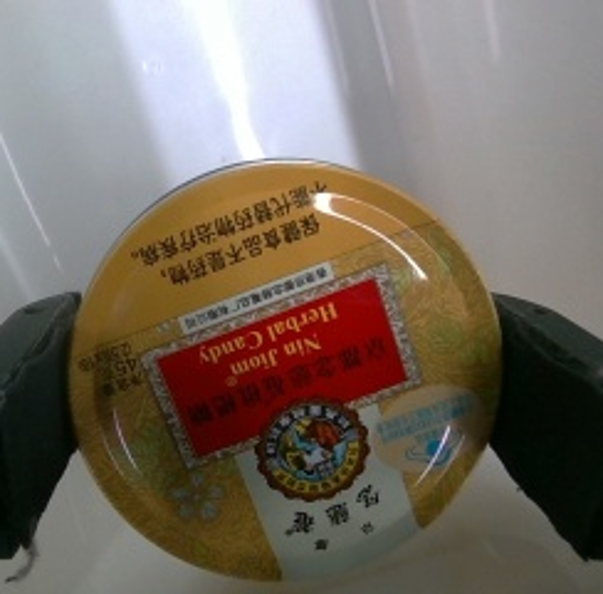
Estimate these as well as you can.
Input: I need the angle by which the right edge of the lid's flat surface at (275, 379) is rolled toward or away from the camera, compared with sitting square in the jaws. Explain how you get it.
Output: Normal (right, down, forward): (0.17, 0.21, -0.96)
Line between the fingertips: (0.99, 0.01, 0.13)
Result: 2° away
